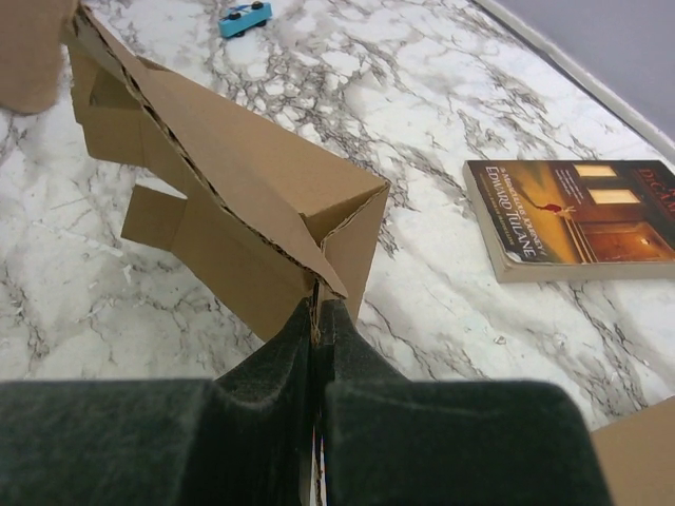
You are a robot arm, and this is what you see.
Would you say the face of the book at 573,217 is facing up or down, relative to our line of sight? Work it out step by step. Normal (right, down, forward): [0.04, -0.64, -0.77]
Result: up
